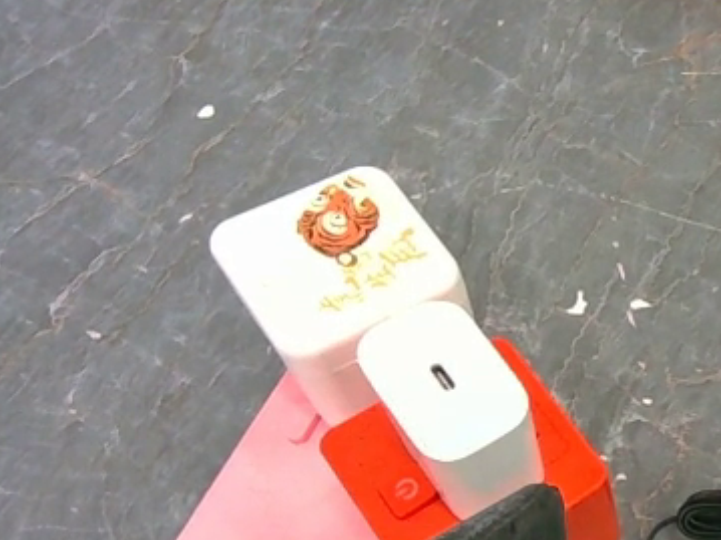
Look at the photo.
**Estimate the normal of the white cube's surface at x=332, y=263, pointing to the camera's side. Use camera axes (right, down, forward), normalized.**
[-0.25, -0.56, -0.79]

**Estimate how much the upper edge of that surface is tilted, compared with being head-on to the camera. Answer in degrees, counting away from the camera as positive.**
36

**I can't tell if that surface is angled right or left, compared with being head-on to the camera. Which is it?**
Left

